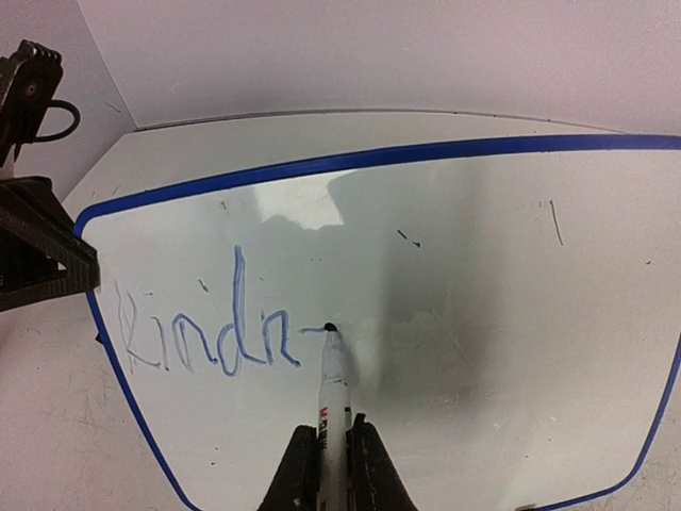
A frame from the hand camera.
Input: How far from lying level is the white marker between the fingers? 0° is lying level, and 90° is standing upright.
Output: 35°
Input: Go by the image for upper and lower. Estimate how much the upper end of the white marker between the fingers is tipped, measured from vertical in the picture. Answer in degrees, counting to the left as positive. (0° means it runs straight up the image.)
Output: -1
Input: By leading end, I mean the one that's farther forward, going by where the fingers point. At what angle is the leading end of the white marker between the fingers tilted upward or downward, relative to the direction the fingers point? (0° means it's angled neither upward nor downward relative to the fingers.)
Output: downward by 12°
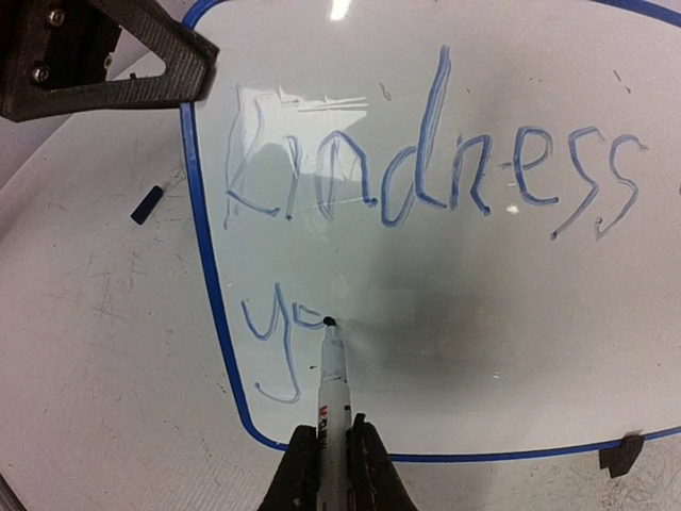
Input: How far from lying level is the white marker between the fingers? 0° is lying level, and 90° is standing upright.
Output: 35°
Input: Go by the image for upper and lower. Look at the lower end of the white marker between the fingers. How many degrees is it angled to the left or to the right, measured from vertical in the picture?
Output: 0°
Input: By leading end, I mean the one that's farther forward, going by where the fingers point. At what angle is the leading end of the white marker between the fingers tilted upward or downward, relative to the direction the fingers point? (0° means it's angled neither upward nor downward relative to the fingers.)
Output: downward by 5°
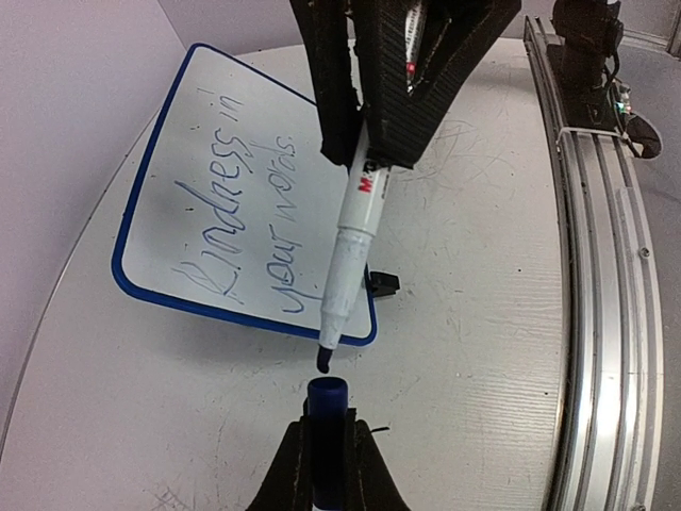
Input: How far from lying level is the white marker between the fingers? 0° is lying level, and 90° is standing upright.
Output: 26°
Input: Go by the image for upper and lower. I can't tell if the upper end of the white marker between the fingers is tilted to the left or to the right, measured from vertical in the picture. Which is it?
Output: to the right
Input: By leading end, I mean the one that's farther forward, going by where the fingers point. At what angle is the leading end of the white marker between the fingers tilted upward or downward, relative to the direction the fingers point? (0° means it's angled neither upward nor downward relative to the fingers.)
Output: upward by 66°
